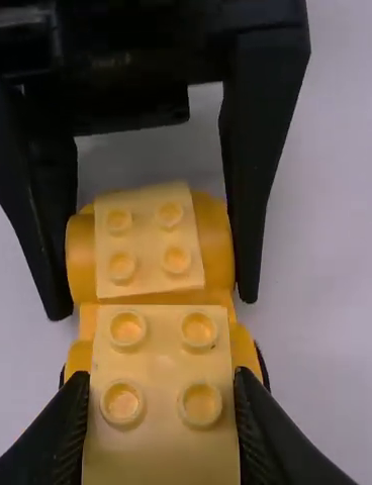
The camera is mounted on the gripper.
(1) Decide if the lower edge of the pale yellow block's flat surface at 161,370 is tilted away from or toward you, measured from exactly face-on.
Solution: Toward
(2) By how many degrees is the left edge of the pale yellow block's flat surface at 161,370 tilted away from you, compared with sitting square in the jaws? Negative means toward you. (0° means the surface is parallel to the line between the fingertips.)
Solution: 2
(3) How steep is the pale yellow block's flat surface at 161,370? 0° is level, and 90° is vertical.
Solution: 8°
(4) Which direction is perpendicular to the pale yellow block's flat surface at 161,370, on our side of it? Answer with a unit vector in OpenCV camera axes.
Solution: [0.02, -0.57, -0.82]
